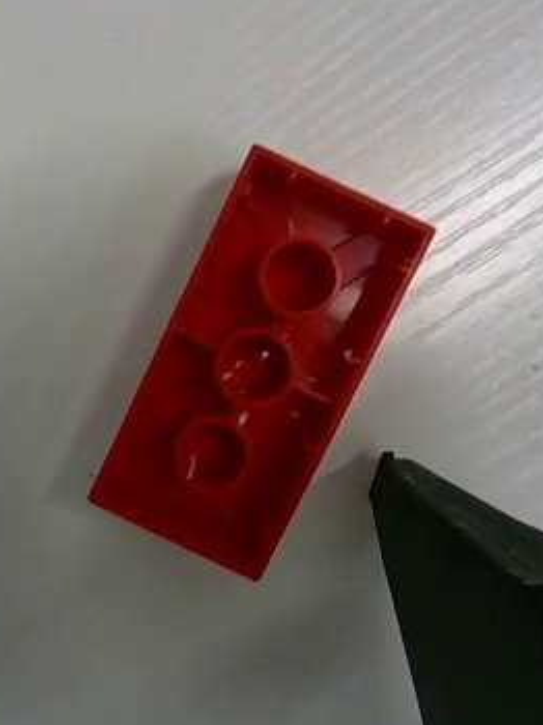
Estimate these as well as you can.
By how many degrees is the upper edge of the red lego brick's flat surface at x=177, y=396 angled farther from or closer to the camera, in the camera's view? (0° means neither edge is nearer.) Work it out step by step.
Normal (right, down, forward): [0.03, 0.05, -1.00]
Result: 5 degrees closer to the camera
